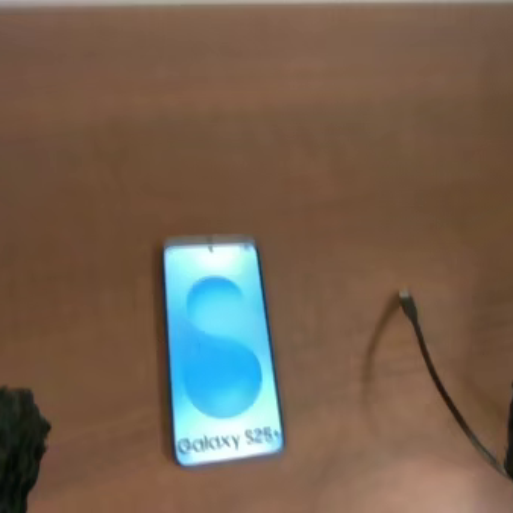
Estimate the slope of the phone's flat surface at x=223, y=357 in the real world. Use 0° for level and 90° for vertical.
1°
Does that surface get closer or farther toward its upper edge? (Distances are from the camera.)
farther
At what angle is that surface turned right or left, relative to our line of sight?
right by 7°
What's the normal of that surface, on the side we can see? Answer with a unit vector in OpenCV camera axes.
(0.19, -0.38, -0.91)
